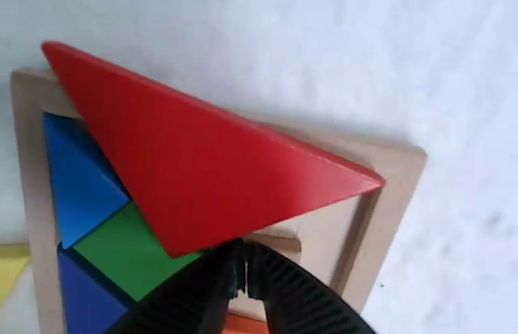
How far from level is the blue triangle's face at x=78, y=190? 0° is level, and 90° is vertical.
2 degrees.

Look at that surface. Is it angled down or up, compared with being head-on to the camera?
Down.

